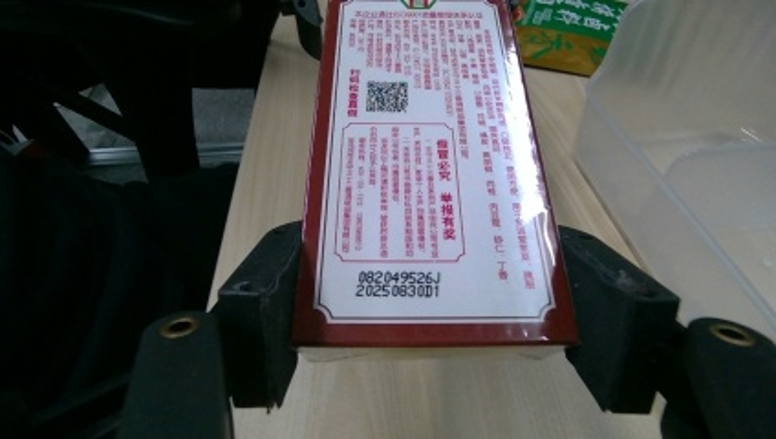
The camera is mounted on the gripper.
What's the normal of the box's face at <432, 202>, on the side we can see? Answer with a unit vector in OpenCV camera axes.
x=0.02, y=-0.47, z=-0.88
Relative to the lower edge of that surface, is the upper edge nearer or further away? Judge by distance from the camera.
Further away.
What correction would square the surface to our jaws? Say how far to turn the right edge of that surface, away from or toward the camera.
Turn it toward the camera by 1 deg.
